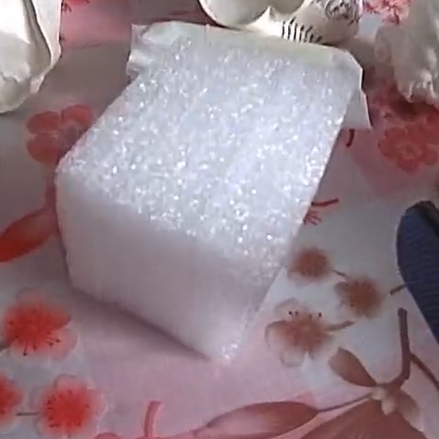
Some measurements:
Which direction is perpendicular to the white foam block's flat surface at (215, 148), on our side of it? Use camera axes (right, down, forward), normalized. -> [0.12, -0.60, -0.79]
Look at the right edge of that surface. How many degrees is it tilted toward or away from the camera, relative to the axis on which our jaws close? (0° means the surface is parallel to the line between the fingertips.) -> 2° away from the camera
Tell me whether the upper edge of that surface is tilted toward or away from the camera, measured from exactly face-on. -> away from the camera
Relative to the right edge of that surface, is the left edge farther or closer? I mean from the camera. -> closer
